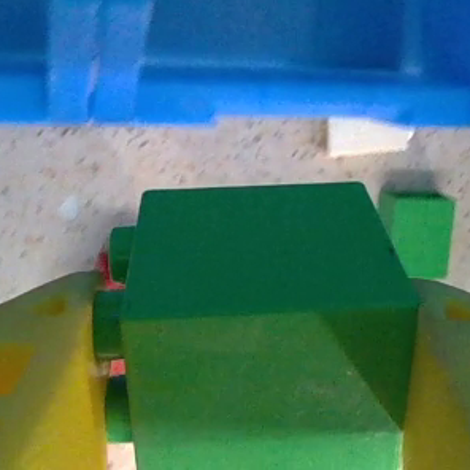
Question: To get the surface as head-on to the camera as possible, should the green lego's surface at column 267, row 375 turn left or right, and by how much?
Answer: turn it left by 5°

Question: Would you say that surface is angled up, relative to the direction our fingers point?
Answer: yes

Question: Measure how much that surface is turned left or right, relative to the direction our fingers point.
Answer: right by 3°

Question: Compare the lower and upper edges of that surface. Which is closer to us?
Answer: upper

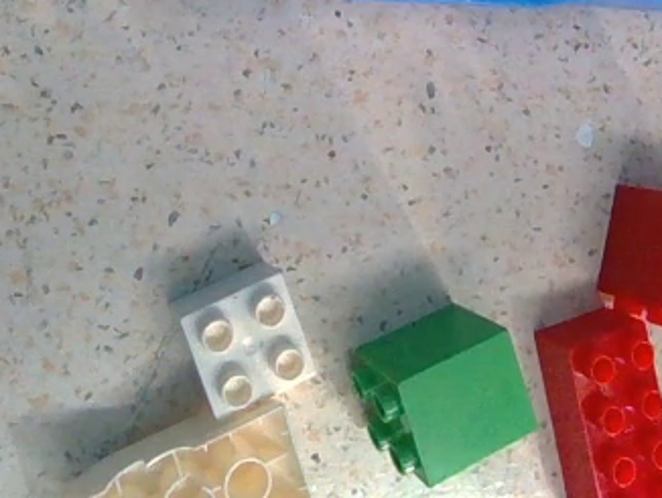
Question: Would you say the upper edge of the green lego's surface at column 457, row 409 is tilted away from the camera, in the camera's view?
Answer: no

